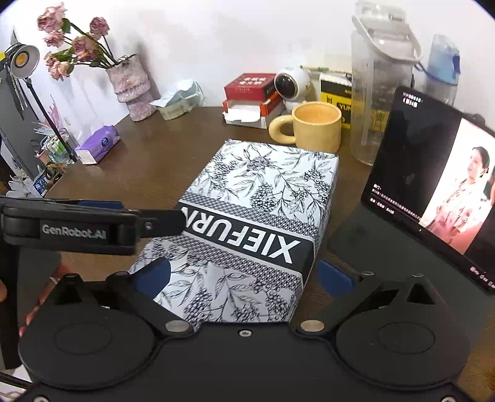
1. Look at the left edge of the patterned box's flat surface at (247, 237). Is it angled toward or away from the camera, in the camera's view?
Away
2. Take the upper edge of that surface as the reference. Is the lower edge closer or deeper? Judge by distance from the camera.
Closer
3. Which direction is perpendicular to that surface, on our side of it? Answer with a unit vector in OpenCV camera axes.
[-0.19, -0.64, -0.74]
